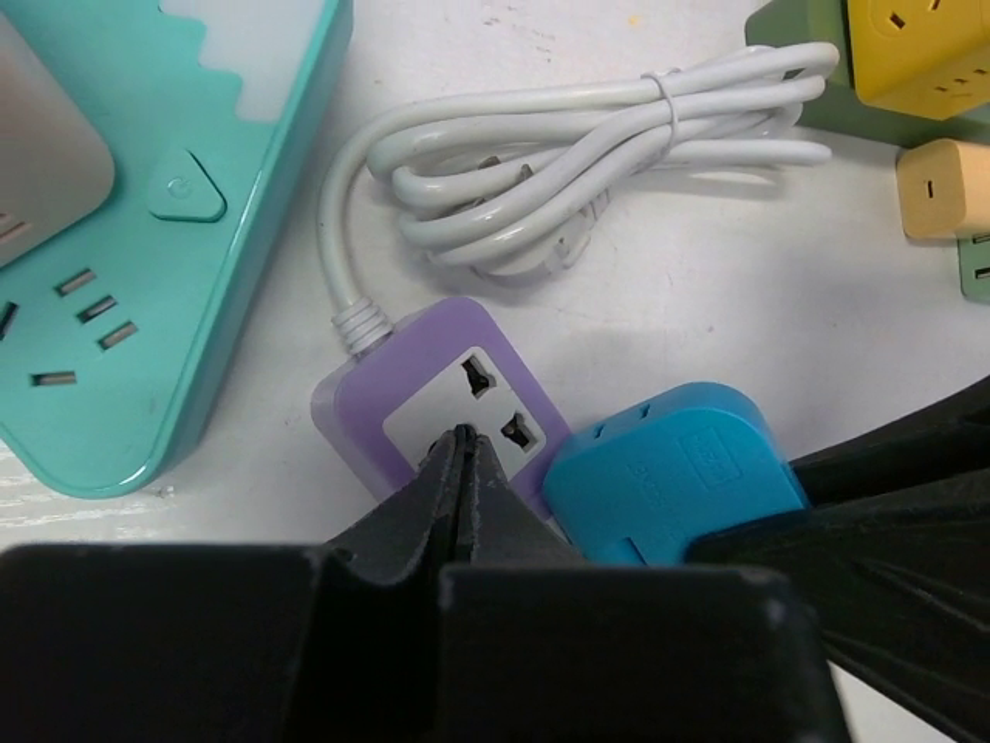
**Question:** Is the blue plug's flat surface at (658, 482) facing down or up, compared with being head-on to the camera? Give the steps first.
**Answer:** Normal (right, down, forward): [-0.34, 0.31, -0.89]
Result: down

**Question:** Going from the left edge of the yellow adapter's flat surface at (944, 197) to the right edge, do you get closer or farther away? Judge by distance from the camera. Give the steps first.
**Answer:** Normal (right, down, forward): [-0.87, 0.13, -0.48]
Result: closer

